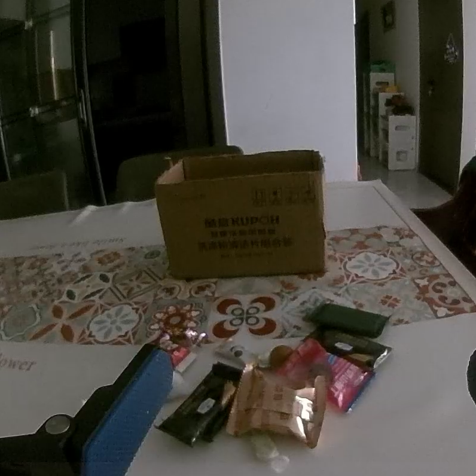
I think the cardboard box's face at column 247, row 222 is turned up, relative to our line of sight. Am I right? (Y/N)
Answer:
N
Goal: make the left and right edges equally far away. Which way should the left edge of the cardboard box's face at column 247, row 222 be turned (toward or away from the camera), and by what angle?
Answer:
Turn it toward the camera by 7°.
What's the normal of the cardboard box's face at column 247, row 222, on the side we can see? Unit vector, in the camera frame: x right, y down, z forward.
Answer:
[-0.14, 0.44, -0.89]
